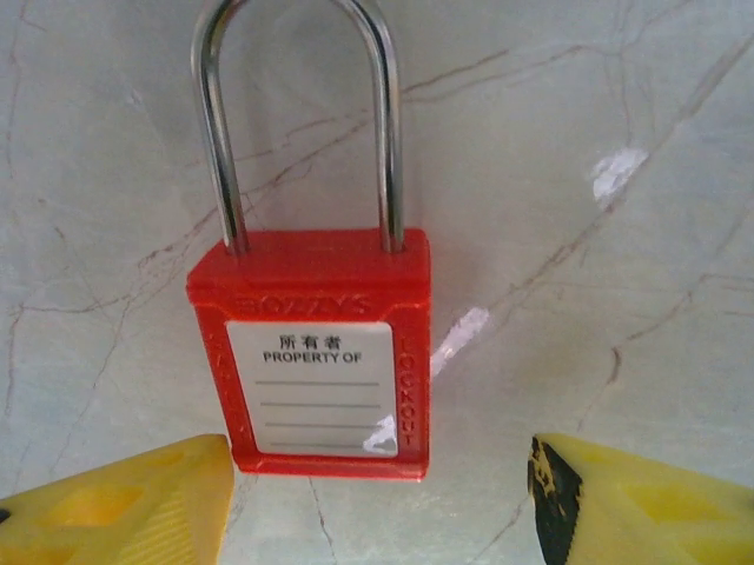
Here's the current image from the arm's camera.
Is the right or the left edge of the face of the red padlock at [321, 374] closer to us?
Right.
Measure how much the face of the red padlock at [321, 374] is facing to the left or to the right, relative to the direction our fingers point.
Left by 5°.
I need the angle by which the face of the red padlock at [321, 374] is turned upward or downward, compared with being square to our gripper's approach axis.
Down by 2°.
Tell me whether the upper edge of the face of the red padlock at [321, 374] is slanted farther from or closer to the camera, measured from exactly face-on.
Closer.
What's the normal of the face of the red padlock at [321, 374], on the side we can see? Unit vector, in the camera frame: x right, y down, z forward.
x=-0.08, y=0.47, z=-0.88
